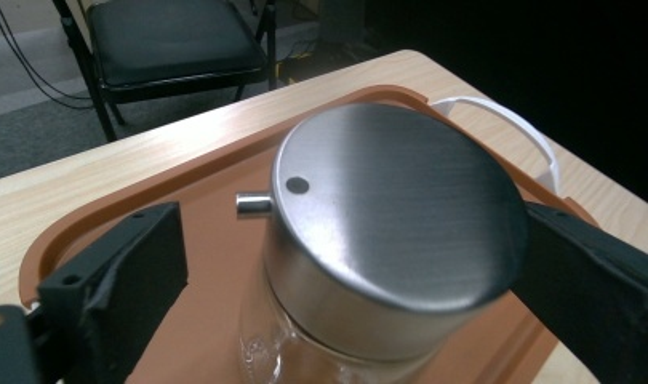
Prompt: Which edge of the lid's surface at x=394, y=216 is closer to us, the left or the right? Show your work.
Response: Normal (right, down, forward): (0.16, -0.62, -0.77)
Result: the left edge

